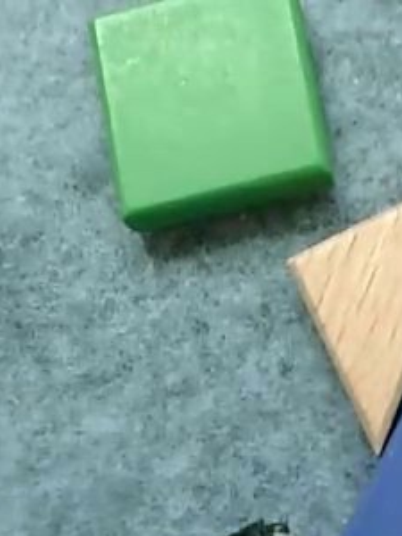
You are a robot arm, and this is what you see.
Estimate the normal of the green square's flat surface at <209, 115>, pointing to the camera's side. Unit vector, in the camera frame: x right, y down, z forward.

[-0.22, -0.25, -0.94]

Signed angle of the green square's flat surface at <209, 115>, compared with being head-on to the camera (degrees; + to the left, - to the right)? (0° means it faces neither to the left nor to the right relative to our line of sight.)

13

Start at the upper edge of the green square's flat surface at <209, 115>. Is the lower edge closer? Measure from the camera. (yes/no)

yes

